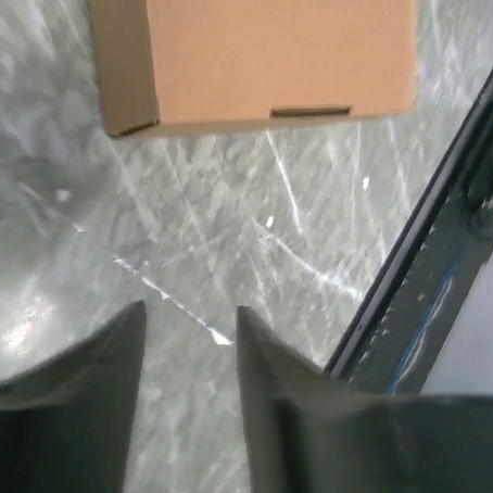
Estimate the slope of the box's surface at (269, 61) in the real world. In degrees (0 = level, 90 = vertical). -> 2°
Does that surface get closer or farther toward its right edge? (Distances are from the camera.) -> farther
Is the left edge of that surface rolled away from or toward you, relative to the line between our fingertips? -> toward
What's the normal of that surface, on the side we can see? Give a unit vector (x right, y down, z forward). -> (0.60, 0.11, -0.79)
